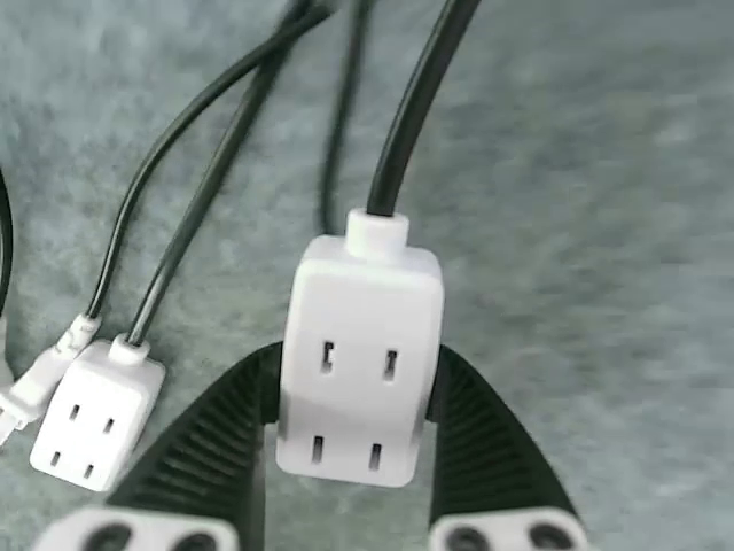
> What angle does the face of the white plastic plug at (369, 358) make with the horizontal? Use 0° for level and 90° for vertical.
7°.
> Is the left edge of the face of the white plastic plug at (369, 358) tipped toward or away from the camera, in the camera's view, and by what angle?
0°.
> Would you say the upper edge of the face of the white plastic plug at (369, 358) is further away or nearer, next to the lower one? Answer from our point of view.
Nearer.
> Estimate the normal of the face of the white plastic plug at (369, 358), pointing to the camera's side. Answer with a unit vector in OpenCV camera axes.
x=0.00, y=0.22, z=-0.98
